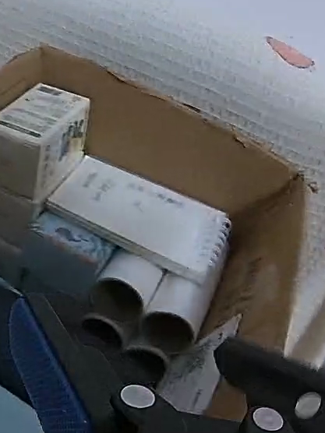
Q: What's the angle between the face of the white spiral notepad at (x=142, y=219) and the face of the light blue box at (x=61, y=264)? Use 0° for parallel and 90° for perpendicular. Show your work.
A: Normal (right, down, forward): [0.29, -0.64, -0.71]
Other normal: [-0.37, 0.46, -0.81]
Result: 80°.
